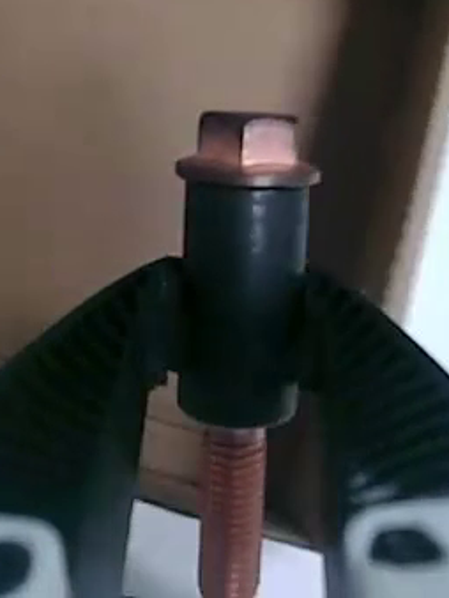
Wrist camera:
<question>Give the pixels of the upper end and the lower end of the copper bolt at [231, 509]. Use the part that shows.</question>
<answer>[229, 428] and [232, 597]</answer>
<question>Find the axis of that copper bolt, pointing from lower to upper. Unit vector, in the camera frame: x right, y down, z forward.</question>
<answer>(-0.02, -0.93, -0.37)</answer>
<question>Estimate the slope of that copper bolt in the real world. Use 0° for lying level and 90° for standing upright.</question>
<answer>32°</answer>
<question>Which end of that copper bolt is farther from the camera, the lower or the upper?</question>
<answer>the lower end</answer>
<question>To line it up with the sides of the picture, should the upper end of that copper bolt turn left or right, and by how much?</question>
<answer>turn it right by 1°</answer>
